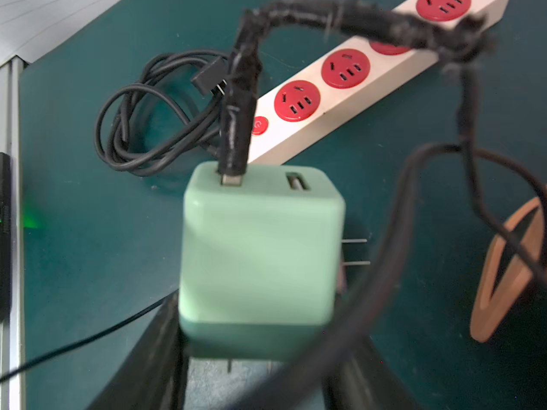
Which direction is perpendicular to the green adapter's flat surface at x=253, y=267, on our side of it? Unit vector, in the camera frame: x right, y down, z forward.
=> (0.09, 0.33, -0.94)
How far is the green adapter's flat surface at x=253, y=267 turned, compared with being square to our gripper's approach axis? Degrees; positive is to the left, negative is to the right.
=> 0
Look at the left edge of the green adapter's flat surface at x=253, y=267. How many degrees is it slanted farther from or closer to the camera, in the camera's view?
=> Closer to the camera by 1°
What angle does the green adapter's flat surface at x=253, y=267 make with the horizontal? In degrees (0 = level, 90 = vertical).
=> 43°
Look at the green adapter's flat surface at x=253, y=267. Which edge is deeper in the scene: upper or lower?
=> The lower edge
